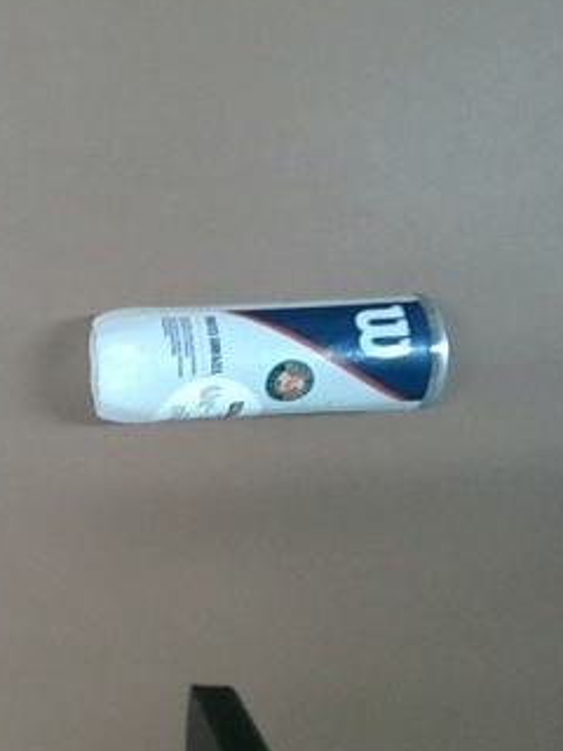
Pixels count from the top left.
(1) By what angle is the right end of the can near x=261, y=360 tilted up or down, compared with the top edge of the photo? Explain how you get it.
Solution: Ends: right x=449, y=353; left x=91, y=365
Result: 2 degrees up
